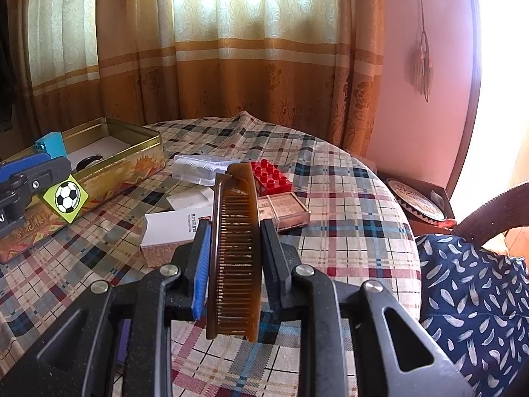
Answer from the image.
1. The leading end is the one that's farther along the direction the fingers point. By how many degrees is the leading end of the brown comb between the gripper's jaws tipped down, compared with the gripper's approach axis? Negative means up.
-29
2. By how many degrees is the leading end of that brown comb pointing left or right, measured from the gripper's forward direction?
0°.
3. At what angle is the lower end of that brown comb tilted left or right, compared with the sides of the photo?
0°.
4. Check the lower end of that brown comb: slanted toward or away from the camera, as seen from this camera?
Toward.
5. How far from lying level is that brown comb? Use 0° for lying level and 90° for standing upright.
15°.
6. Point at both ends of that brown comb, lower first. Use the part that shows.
233,341 and 234,163
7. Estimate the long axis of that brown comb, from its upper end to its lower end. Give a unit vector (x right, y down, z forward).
x=0.08, y=0.79, z=-0.61
